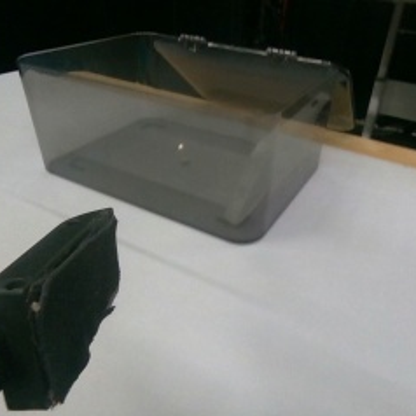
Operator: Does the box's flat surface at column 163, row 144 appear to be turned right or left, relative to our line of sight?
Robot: left
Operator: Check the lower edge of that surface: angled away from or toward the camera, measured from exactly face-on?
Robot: away
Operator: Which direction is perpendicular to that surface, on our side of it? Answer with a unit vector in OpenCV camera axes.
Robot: (-0.51, 0.47, -0.72)
